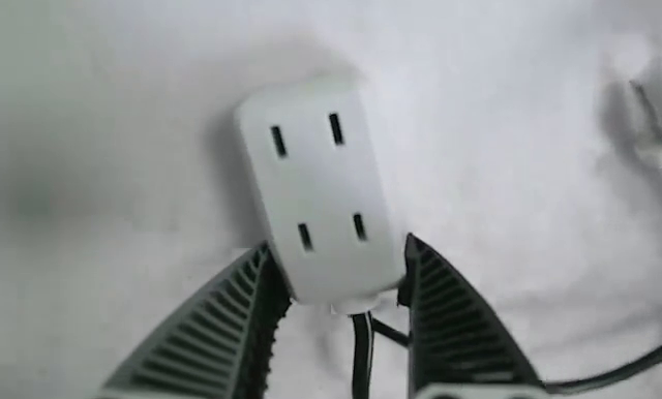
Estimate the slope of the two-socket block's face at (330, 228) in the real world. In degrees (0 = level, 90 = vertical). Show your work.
Normal (right, down, forward): x=0.01, y=0.45, z=-0.89
Up: x=0.01, y=0.49, z=-0.87
Result: 3 degrees
